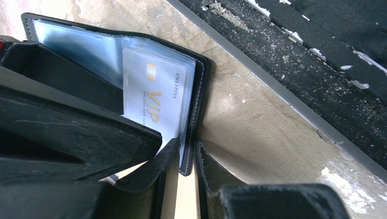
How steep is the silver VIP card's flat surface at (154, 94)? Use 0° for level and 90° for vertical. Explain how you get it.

Normal (right, down, forward): (-0.45, 0.33, -0.83)
Up: (-0.63, 0.33, -0.70)
Result: 13 degrees

